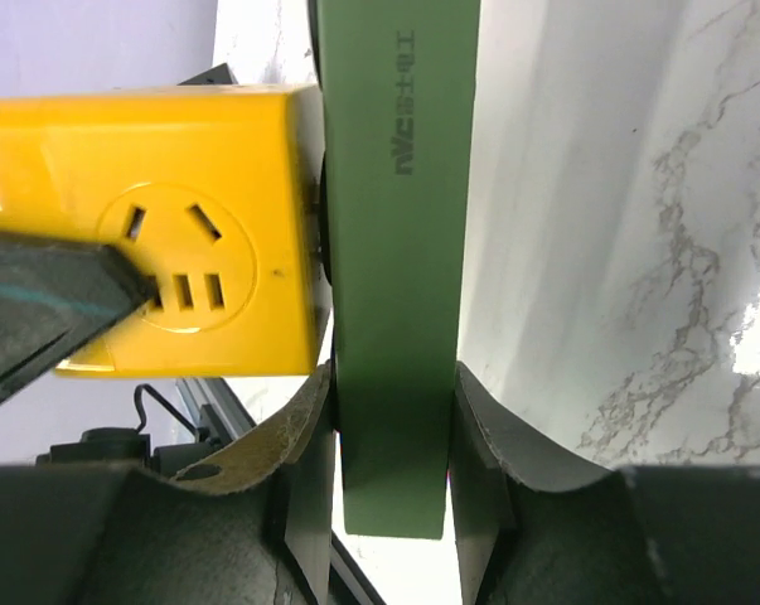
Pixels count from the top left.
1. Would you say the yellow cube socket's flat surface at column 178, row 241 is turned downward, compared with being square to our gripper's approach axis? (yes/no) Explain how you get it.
Normal (right, down, forward): x=-0.02, y=0.45, z=-0.89
Fingers: x=0.02, y=-0.76, z=0.65
Result: No
